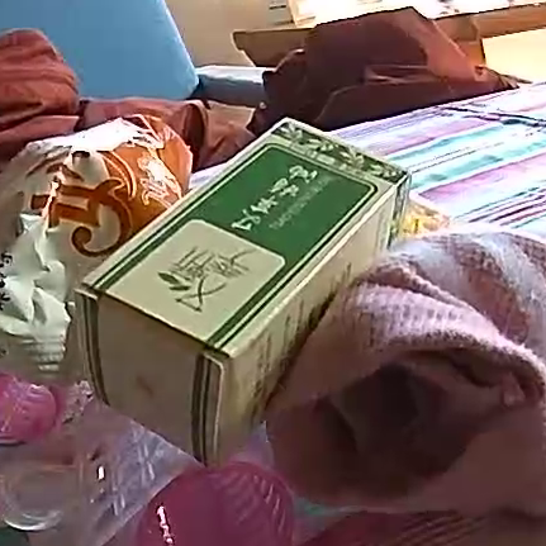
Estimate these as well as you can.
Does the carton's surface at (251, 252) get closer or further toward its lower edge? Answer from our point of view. Closer
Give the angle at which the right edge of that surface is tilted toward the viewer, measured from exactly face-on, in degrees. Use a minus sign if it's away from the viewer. -2
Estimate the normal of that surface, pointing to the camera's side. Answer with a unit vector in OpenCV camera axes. (0.05, -0.73, -0.68)
